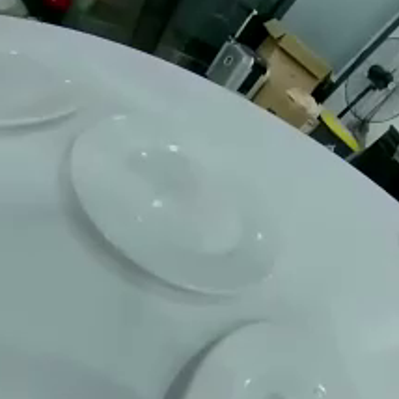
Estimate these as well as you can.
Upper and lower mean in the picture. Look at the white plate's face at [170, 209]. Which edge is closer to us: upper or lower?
lower
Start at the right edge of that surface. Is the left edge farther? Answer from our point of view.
no
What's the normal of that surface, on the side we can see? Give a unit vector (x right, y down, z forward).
(0.50, -0.65, -0.57)
